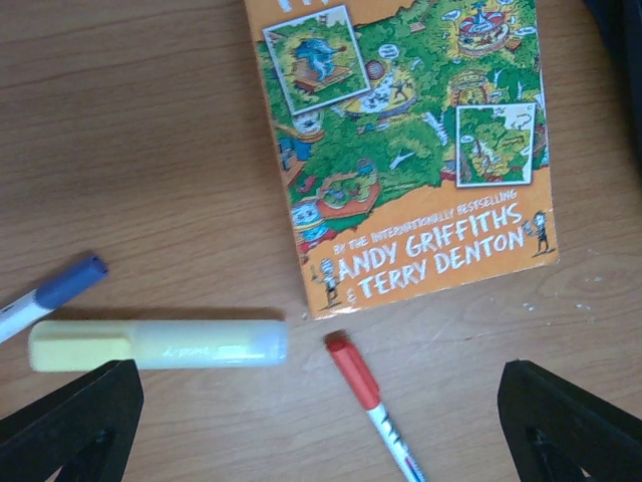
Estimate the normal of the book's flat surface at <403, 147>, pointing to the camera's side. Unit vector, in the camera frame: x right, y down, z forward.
[0.13, 0.12, -0.98]
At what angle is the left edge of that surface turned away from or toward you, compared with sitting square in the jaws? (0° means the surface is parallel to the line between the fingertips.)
7 degrees toward me
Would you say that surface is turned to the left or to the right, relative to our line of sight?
To the right
